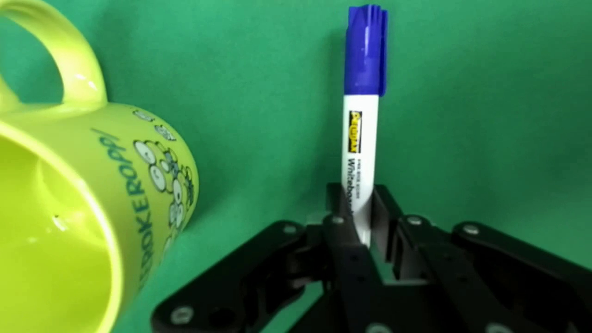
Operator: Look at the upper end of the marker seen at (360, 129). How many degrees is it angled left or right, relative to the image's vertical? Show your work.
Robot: Ends: upper (367, 4); lower (355, 245)
Result: 3° right
